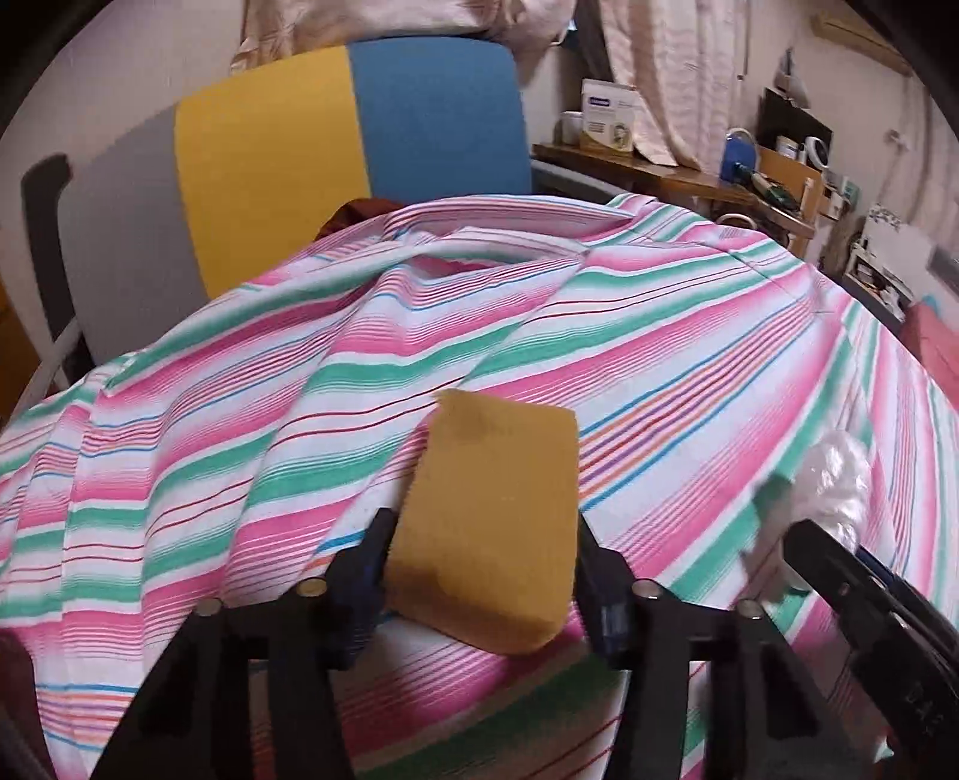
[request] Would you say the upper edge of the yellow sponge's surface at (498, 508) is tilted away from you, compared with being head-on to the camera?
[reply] yes
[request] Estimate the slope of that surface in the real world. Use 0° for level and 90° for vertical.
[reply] 6°
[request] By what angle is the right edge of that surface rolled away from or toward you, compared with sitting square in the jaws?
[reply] away from me by 2°
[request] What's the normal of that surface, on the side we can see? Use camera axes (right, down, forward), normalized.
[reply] x=0.05, y=-0.77, z=-0.63
